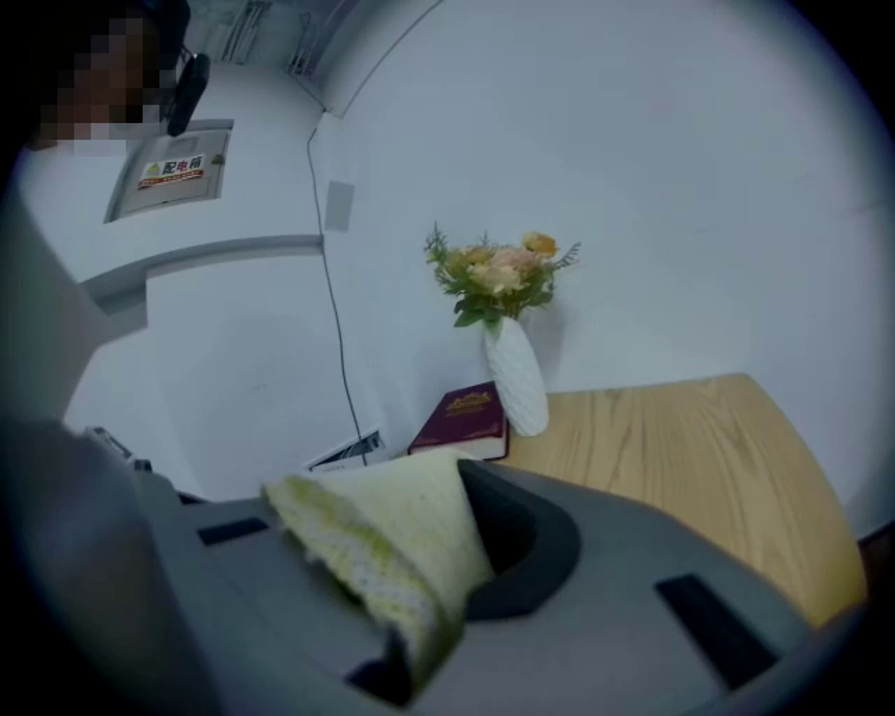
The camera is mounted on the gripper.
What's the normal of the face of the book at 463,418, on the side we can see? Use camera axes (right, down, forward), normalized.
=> x=-0.34, y=-0.93, z=-0.16
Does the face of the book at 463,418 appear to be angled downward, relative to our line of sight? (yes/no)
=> no
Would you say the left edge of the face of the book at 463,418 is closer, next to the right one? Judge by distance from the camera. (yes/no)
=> no
